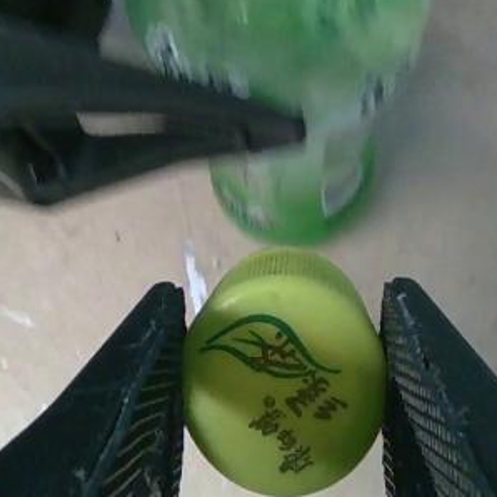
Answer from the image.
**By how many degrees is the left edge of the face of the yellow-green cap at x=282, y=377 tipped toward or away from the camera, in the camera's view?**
1° away

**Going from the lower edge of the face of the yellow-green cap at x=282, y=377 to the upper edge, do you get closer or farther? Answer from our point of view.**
closer

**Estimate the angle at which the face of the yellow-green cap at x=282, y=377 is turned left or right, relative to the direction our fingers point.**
1° left

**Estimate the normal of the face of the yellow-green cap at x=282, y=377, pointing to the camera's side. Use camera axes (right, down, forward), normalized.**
(-0.07, 0.24, -0.97)

